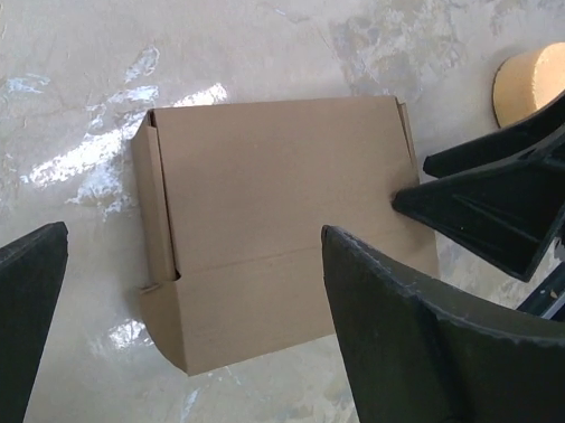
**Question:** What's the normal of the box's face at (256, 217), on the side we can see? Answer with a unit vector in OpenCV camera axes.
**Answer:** (0.49, -0.11, -0.87)

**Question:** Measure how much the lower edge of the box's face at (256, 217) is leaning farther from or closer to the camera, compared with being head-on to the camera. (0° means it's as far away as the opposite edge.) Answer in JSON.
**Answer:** {"direction": "closer", "degrees": 6}

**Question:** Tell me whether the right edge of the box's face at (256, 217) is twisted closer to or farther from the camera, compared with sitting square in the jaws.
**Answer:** Farther

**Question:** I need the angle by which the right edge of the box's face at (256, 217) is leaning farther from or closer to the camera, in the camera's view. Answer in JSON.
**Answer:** {"direction": "farther", "degrees": 26}

